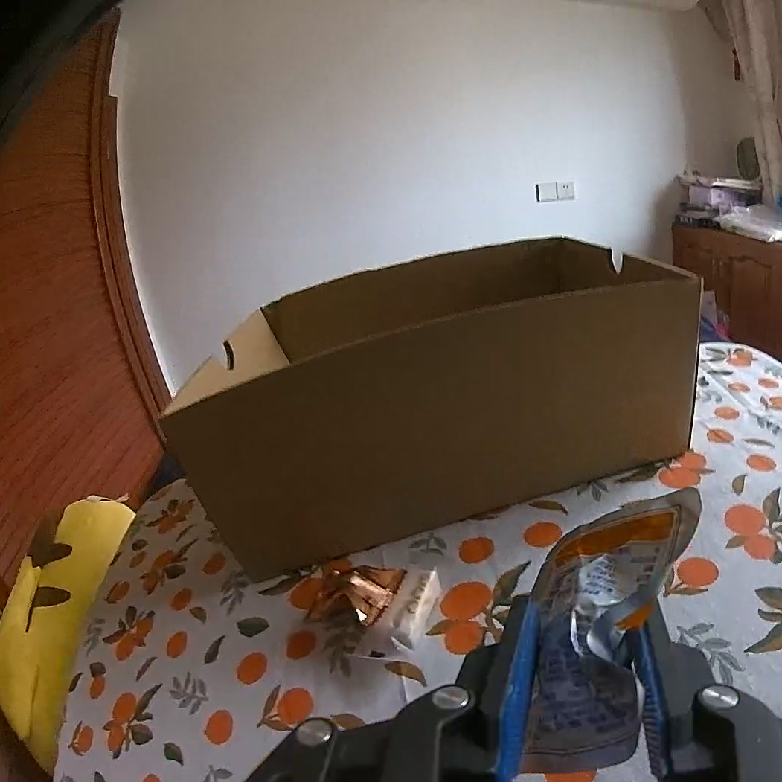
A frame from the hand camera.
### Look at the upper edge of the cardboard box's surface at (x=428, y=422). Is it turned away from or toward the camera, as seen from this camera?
Toward the camera

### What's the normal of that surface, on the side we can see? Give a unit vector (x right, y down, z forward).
[0.05, 0.42, -0.90]

